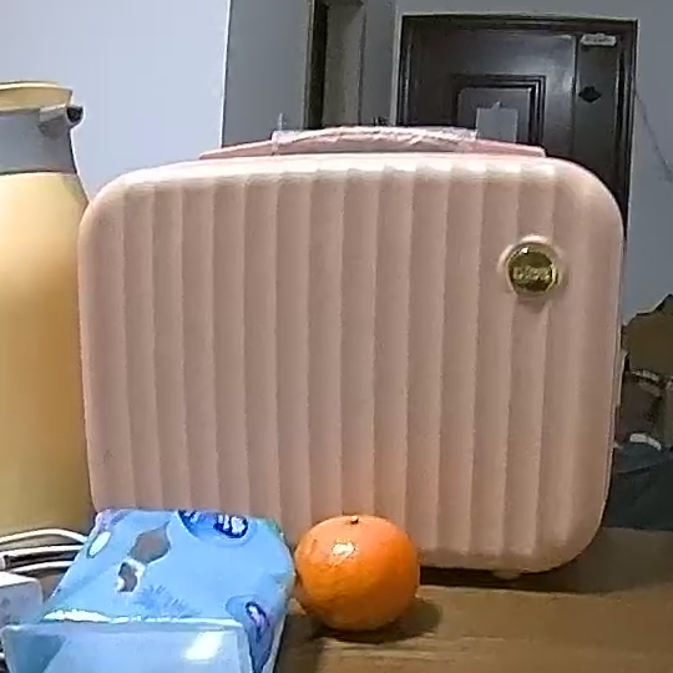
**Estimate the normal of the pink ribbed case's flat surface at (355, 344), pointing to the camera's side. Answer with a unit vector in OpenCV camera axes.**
[-0.22, 0.10, -0.97]

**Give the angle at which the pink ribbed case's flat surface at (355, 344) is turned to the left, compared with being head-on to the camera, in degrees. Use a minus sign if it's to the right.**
11

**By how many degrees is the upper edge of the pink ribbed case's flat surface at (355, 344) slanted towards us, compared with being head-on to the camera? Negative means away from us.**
6

